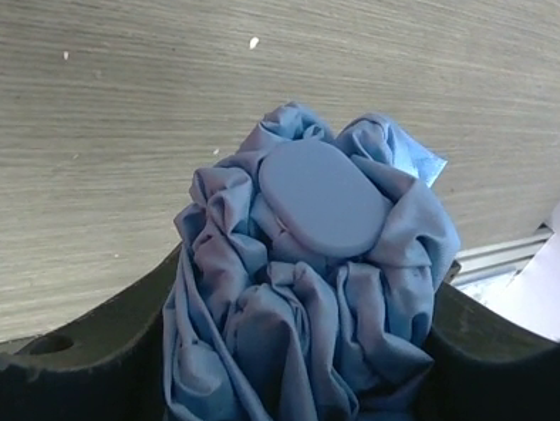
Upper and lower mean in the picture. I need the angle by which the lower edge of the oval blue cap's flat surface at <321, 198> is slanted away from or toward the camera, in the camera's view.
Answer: 38 deg toward
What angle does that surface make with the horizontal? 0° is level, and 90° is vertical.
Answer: 84 deg
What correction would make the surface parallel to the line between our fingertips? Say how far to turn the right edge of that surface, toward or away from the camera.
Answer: turn it 10 deg toward the camera
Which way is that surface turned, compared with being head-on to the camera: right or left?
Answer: right
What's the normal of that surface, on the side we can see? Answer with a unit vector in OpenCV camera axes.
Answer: [0.14, -0.58, -0.80]
